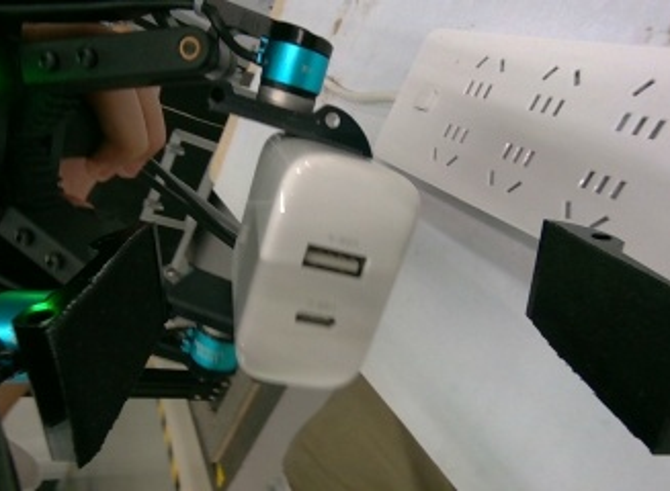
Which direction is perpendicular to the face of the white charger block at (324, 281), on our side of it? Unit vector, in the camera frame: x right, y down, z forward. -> x=0.16, y=0.37, z=-0.91
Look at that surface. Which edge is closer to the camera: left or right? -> left
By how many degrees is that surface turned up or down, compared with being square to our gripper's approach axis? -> down by 4°
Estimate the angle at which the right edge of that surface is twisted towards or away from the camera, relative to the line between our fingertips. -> away by 5°
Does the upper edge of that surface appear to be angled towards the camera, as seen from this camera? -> yes
